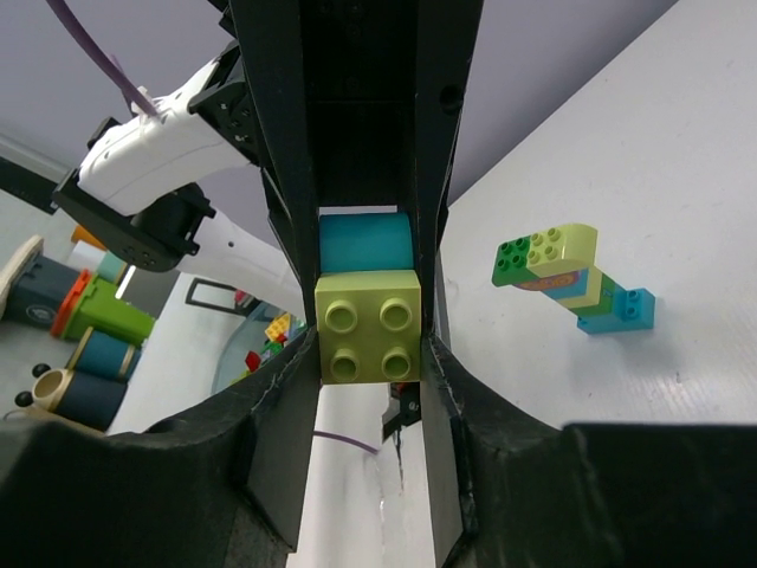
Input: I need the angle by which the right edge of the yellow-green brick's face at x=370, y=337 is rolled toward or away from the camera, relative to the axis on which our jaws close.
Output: 4 degrees away
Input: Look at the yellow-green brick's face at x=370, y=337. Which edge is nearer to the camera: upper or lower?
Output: upper
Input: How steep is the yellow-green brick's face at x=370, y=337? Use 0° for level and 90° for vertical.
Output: 74 degrees
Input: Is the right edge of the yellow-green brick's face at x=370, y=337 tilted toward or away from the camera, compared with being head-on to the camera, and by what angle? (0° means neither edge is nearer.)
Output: 2 degrees away
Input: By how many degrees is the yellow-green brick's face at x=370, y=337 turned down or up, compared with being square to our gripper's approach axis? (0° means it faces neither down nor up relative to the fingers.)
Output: 36 degrees up
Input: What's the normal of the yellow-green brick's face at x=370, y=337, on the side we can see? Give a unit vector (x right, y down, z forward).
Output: [0.04, 0.25, -0.97]
